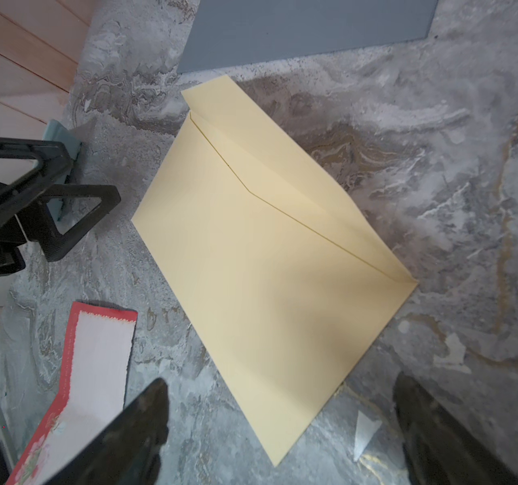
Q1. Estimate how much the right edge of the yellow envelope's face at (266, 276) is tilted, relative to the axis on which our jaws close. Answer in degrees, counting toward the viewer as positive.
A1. 32

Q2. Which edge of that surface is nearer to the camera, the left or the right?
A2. The right edge.

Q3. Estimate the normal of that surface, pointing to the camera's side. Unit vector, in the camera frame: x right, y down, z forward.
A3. x=-0.61, y=-0.18, z=-0.77

